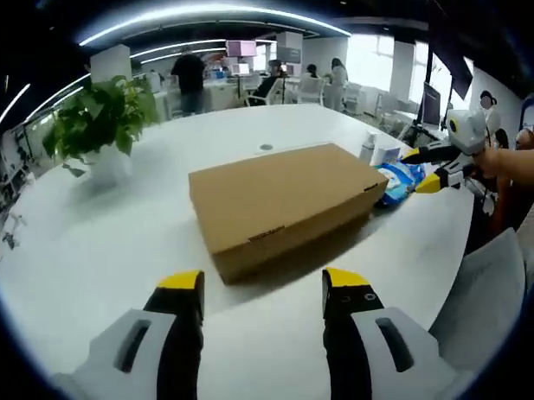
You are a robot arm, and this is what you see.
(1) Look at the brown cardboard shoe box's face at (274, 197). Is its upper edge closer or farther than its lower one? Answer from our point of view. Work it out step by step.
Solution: Normal (right, down, forward): [0.00, -0.75, -0.66]
Result: farther
